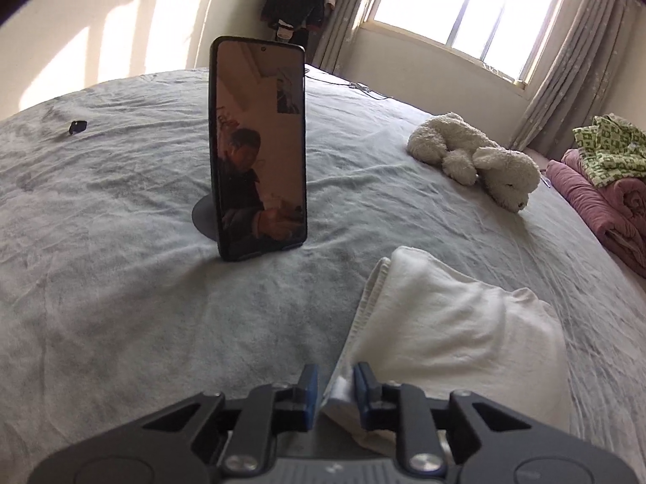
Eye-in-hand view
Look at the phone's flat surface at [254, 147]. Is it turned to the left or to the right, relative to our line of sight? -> to the right
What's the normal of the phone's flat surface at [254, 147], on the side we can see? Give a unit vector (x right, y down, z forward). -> [0.63, 0.18, -0.75]
